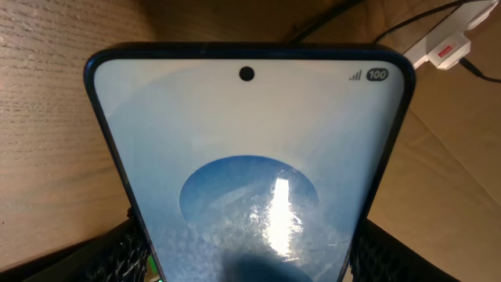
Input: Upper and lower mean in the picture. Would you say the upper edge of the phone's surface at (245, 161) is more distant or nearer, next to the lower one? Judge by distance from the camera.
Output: Nearer.
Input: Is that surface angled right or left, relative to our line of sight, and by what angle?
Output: 3° left.
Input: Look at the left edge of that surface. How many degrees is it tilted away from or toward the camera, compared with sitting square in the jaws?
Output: 1° away.
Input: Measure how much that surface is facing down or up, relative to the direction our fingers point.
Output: 3° down.
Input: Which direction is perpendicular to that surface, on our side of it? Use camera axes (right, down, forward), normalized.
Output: (-0.03, 0.49, -0.87)
